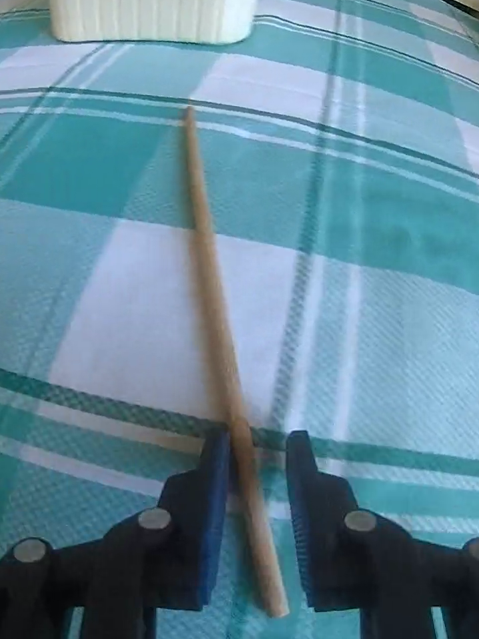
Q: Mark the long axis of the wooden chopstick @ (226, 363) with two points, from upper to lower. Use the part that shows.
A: (185, 106) and (276, 617)
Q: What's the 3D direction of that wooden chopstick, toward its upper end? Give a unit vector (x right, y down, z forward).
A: x=-0.17, y=-0.87, z=0.45
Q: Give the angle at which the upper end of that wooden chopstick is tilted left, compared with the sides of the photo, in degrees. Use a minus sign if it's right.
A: 10
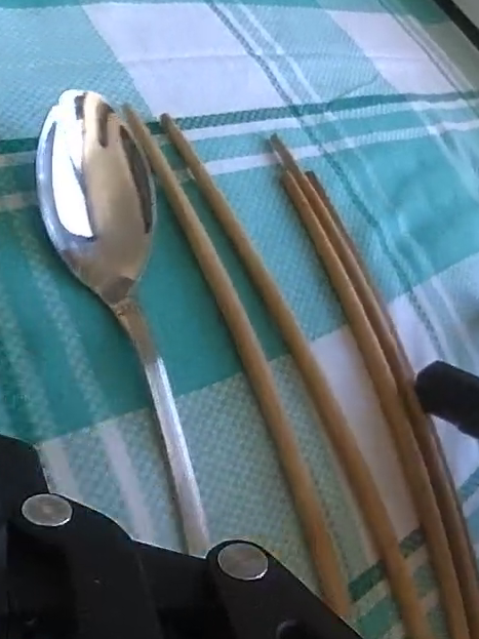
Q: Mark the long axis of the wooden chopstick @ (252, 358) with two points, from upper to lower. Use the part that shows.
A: (127, 106) and (342, 620)
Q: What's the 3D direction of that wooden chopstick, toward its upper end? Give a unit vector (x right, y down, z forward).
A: x=-0.42, y=-0.87, z=0.25
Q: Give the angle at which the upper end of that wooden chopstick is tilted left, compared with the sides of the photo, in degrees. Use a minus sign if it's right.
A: 23
